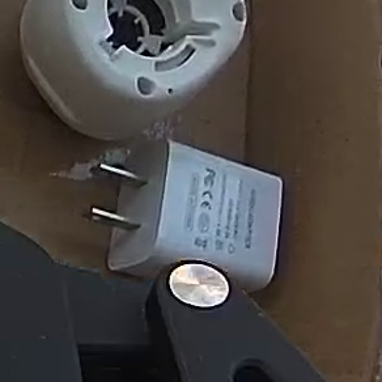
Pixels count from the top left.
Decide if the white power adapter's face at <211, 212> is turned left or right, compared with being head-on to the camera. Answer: right
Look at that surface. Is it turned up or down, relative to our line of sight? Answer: up
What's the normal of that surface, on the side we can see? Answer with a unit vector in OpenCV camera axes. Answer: [0.62, -0.22, -0.75]
